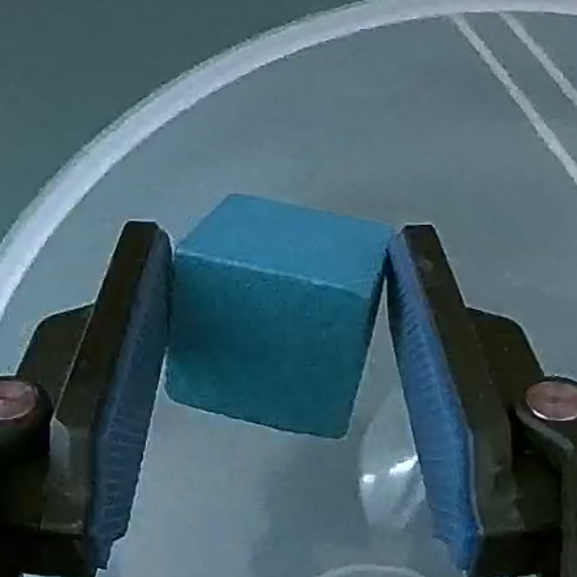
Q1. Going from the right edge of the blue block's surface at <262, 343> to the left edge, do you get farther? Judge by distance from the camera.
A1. Yes

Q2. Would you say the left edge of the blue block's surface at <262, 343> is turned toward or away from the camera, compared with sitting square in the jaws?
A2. Away

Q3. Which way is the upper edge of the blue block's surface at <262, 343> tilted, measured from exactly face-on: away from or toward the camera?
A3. Toward

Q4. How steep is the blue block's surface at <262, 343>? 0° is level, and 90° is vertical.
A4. 57 degrees

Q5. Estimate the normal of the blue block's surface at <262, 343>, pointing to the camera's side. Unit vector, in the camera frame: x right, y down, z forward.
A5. x=-0.22, y=0.46, z=-0.86

